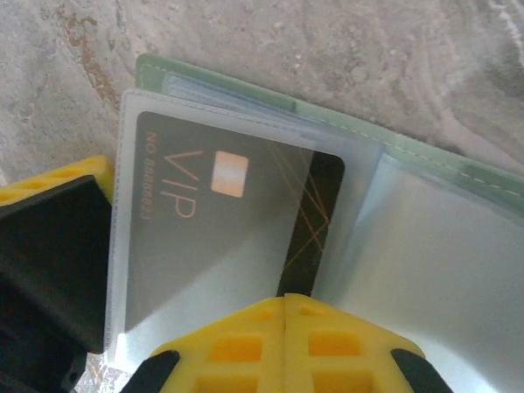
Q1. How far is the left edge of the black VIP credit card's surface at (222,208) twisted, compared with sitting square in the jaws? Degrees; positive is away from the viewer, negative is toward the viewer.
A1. 12

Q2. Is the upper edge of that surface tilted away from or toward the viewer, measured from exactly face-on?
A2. Toward

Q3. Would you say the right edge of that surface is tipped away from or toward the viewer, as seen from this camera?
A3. Toward

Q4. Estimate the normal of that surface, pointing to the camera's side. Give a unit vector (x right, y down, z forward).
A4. [-0.26, 0.31, -0.92]

